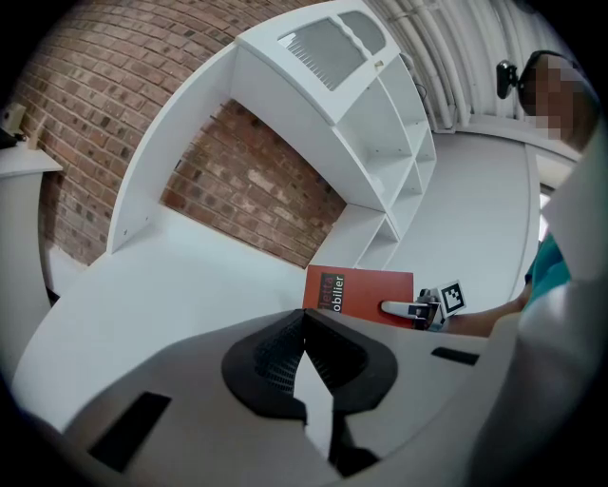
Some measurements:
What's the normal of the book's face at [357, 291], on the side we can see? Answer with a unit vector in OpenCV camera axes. (-0.18, -0.32, -0.93)
